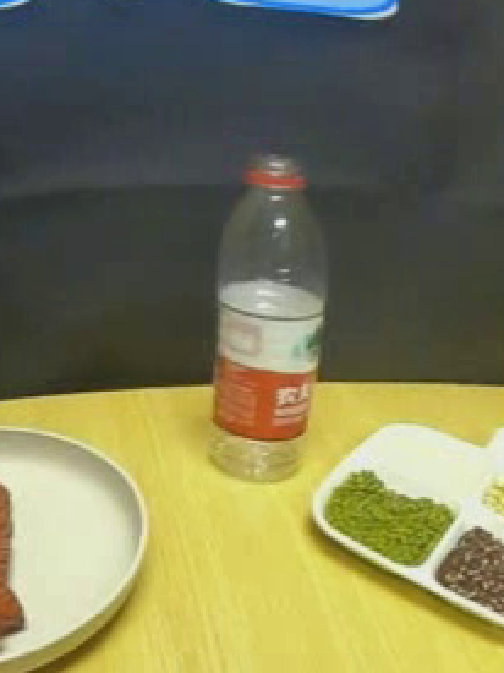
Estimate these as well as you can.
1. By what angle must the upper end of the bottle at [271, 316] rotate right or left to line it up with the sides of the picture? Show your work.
Ends: upper [275, 154]; lower [255, 480]
Result: Turn it 3 degrees left
